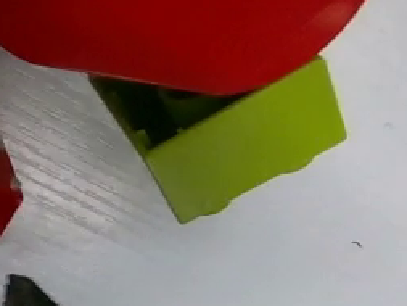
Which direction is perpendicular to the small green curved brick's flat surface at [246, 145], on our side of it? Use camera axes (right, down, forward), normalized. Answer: [0.40, 0.47, -0.79]
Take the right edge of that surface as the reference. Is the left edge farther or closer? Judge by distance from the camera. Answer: Closer
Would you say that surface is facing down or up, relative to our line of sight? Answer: Down
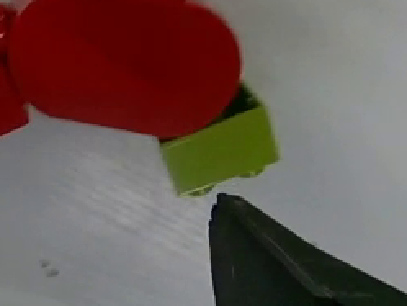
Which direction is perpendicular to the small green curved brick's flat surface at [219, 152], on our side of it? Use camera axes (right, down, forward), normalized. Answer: [0.26, 0.43, -0.86]
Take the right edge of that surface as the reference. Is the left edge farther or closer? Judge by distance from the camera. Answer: Closer
